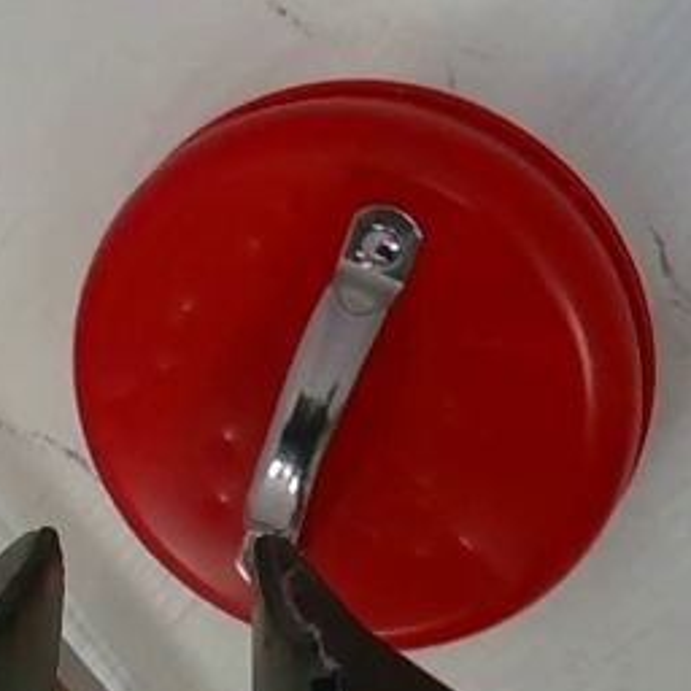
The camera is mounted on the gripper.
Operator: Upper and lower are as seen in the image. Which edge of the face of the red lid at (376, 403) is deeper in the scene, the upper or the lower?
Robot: The lower edge
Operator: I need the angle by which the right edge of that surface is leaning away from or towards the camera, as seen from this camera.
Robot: Towards the camera by 13°
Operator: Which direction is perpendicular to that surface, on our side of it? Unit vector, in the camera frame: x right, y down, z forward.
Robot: x=-0.24, y=0.31, z=-0.92
